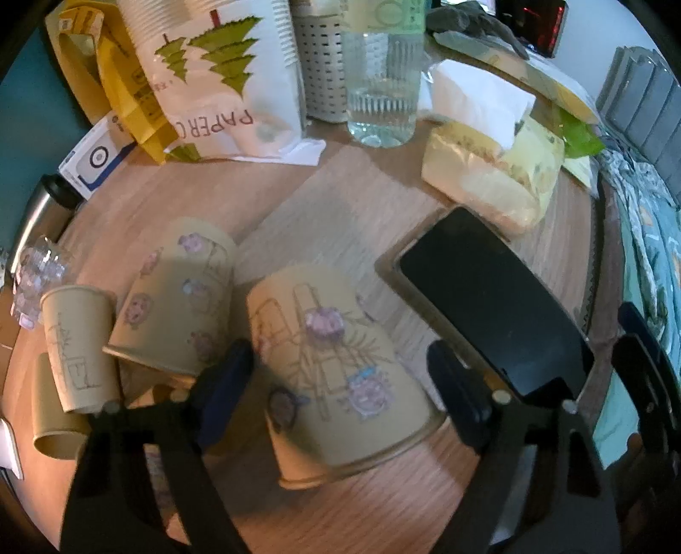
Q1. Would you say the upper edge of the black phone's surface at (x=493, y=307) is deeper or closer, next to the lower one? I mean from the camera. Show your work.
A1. Normal (right, down, forward): (-0.05, -0.38, -0.92)
Result: Deeper.

